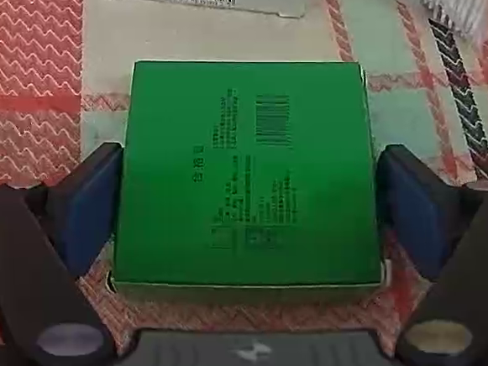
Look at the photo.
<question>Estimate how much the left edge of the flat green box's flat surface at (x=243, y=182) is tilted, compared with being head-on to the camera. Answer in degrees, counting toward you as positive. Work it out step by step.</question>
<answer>Normal (right, down, forward): (-0.03, -0.39, -0.92)
Result: -2</answer>
